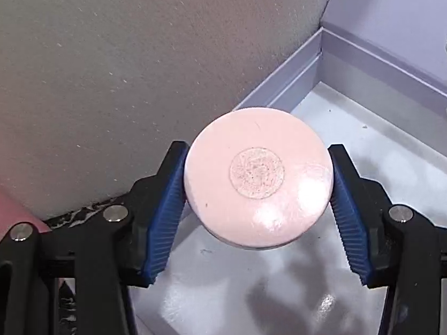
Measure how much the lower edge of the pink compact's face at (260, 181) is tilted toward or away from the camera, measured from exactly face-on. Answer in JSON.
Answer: {"direction": "toward", "degrees": 16}
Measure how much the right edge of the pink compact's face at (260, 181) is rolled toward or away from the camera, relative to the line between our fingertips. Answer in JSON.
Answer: {"direction": "toward", "degrees": 1}
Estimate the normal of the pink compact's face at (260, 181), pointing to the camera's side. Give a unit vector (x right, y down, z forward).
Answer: [-0.09, -0.32, -0.94]
